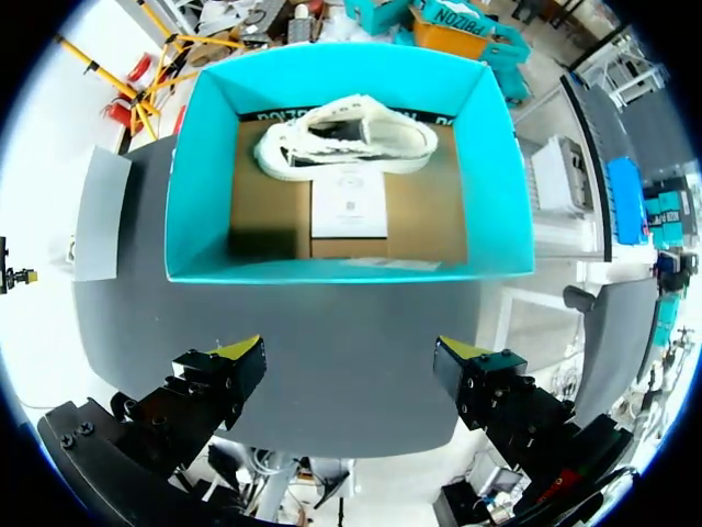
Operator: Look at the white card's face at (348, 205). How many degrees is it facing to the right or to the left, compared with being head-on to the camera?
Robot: 0°.
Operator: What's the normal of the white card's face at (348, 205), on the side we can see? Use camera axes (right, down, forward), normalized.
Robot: x=0.01, y=0.04, z=-1.00
